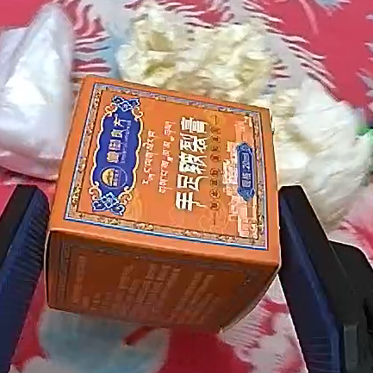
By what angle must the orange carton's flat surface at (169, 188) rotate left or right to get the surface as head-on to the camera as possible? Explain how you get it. Normal (right, down, forward): x=0.22, y=-0.51, z=-0.83
Result: turn it left by 13 deg
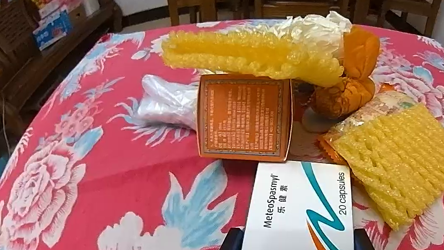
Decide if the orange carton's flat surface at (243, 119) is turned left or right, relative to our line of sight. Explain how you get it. Normal (right, down, forward): x=-0.24, y=0.12, z=-0.96
Result: left
